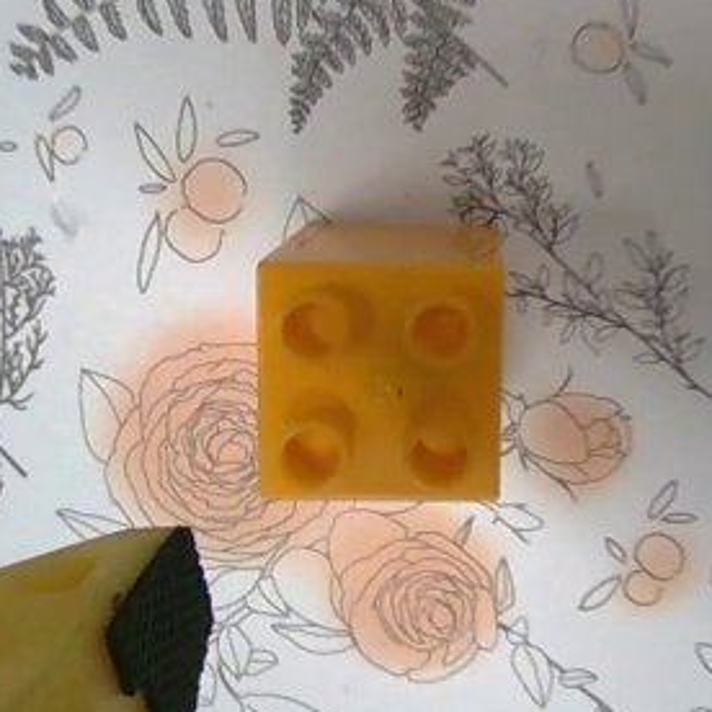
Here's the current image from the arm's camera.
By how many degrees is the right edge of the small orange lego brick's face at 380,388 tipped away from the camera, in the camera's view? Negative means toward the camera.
-4
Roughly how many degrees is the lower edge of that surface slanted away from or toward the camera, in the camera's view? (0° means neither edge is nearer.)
17 deg away.
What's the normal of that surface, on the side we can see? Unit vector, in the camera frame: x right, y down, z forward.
[-0.09, 0.26, -0.96]
